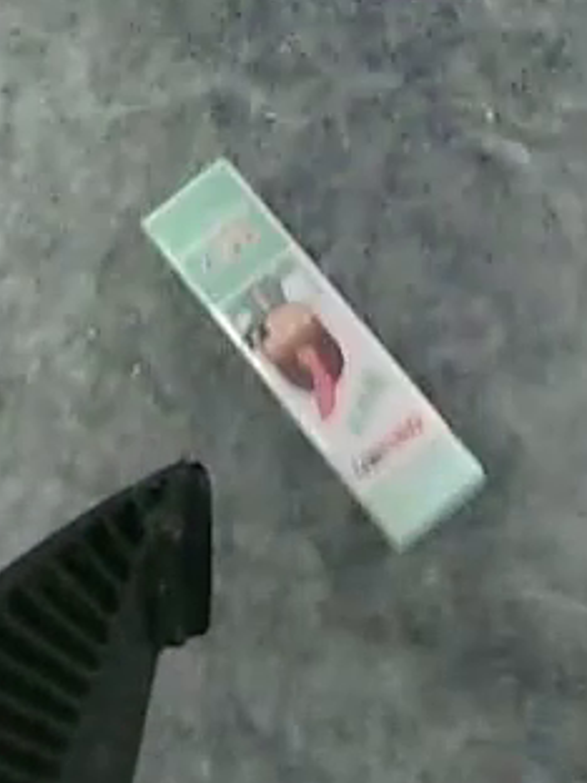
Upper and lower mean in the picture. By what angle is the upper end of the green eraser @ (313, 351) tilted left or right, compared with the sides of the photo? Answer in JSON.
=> {"direction": "left", "degrees": 37}
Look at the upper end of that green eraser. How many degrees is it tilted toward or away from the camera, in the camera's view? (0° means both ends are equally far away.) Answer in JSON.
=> {"direction": "away", "degrees": 21}
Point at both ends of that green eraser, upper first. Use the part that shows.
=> (187, 184) and (441, 520)
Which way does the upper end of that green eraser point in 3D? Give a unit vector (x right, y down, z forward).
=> (-0.56, -0.76, 0.32)
